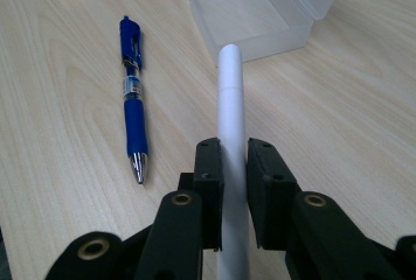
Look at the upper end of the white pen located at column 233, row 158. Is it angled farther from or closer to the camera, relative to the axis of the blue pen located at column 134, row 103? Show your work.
Ends: upper column 227, row 44; lower column 239, row 279
Axis, lower to upper (right, down, forward): (-0.02, -0.96, 0.30)
Other ends: upper column 129, row 15; lower column 138, row 184
Other axis, lower to upper: (-0.19, -0.85, 0.50)
Result: Closer

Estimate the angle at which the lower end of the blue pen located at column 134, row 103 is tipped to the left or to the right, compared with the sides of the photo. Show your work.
Ends: lower column 138, row 184; upper column 129, row 15
Result: 3 deg right

